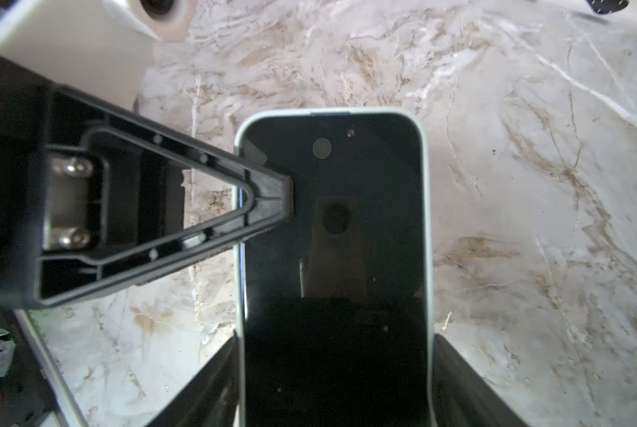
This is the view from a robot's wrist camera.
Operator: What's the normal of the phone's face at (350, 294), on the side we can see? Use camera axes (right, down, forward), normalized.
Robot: [-0.13, -0.08, -0.99]
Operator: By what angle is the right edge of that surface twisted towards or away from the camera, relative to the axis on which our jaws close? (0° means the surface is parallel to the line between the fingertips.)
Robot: Towards the camera by 4 deg
